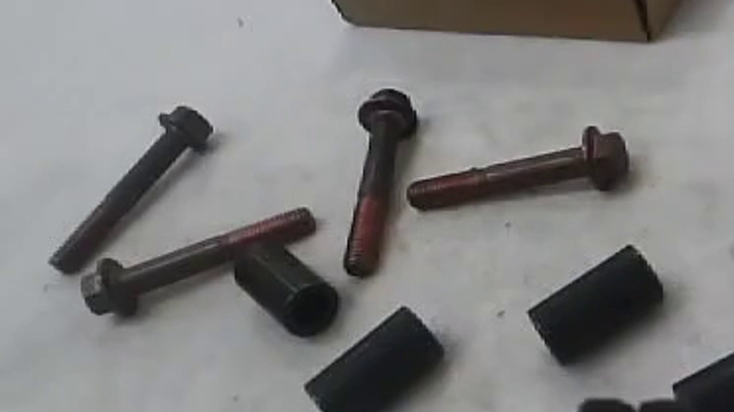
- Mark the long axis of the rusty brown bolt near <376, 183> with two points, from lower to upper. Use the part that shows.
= <358, 277> and <394, 89>
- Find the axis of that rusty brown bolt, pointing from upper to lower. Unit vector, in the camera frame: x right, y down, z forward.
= (-0.14, 0.75, -0.64)
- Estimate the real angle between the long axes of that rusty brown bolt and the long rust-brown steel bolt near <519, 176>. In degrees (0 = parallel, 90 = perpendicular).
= 84°.
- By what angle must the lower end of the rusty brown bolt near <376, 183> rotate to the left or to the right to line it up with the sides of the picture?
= Turn it right by 11°.
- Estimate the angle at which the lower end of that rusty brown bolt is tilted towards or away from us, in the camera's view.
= Towards by 42°.
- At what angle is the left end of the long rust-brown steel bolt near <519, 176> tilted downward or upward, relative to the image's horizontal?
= Down by 12°.
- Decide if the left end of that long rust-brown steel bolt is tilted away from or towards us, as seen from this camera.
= Away.
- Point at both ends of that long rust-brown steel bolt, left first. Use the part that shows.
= <408, 200> and <627, 153>
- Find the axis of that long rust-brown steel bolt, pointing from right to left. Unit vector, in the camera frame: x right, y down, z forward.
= (-0.81, 0.18, 0.55)
